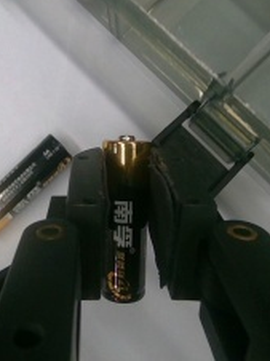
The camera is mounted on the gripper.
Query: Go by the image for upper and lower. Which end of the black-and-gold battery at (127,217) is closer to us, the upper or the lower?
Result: The upper end.
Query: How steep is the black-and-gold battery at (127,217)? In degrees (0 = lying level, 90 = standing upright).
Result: 12°.
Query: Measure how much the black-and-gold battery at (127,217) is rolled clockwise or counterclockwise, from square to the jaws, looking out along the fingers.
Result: 0°.
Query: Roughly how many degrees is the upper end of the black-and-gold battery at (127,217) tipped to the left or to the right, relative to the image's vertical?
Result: 1° to the right.
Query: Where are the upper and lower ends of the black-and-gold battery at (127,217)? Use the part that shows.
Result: (128,136) and (125,302)
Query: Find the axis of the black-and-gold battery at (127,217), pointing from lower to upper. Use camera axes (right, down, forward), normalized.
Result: x=0.02, y=-0.99, z=-0.15
